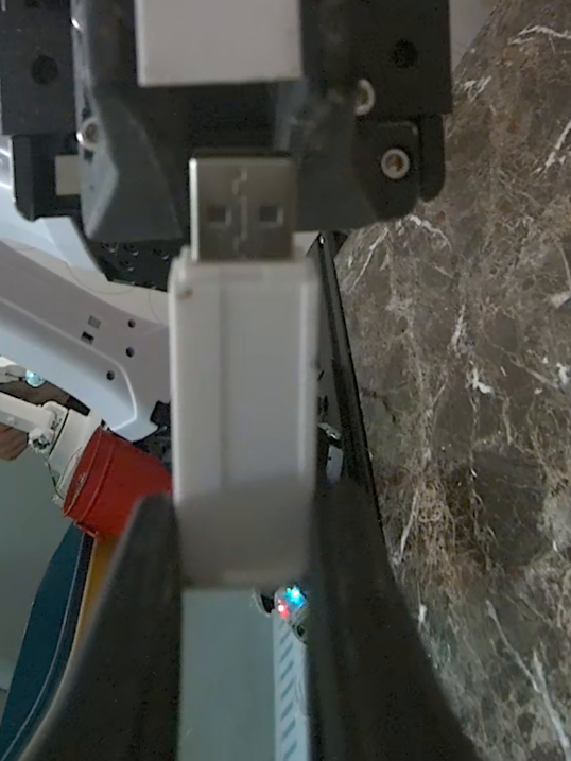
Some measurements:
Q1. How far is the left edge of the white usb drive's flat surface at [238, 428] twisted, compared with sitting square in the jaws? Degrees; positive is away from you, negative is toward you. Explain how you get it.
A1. Normal (right, down, forward): (0.04, 0.46, -0.89)
Line between the fingertips: (1.00, 0.00, 0.05)
Result: 0

